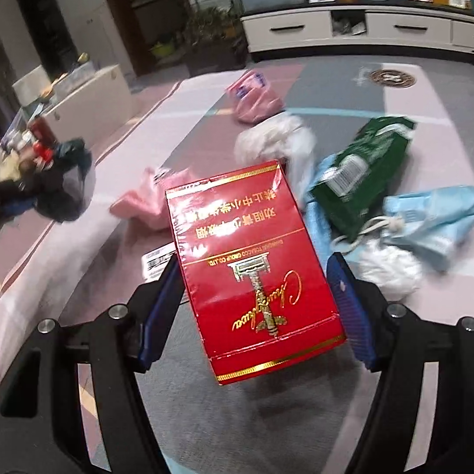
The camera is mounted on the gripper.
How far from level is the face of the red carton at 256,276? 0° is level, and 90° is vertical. 25 deg
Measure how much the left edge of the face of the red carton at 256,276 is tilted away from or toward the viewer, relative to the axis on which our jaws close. 2 deg toward
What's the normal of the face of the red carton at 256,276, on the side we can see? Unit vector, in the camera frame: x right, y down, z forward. (-0.04, -0.26, -0.96)
